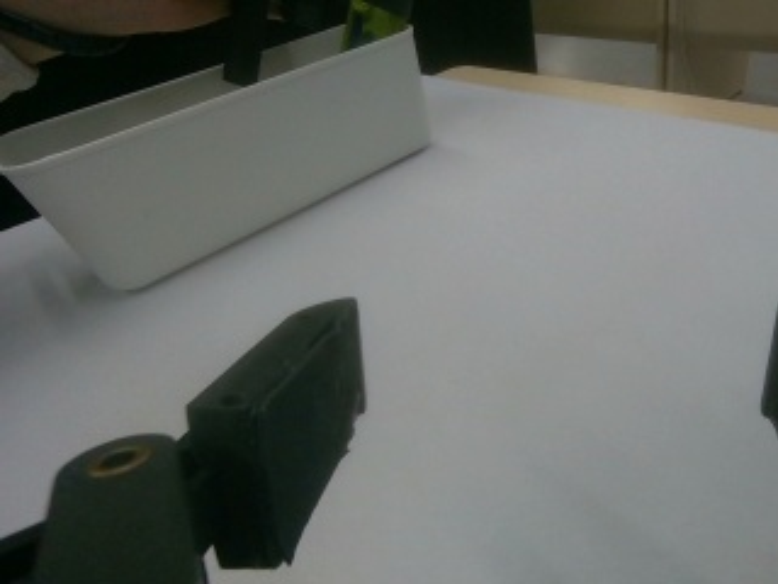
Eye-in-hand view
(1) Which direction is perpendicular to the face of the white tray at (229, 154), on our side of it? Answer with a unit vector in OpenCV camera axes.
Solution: [0.50, 0.41, -0.76]
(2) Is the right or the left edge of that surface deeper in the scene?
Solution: right
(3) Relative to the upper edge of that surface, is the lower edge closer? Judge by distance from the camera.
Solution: no
